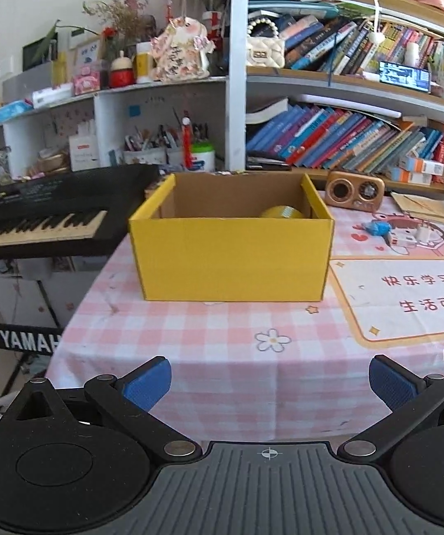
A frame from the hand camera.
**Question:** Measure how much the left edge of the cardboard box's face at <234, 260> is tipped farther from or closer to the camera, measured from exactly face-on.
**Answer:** 3 degrees farther.

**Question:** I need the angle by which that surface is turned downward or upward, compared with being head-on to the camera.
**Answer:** 31 degrees down.

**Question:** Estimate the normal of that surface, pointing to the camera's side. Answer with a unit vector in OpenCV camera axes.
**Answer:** (-0.08, 0.54, -0.84)

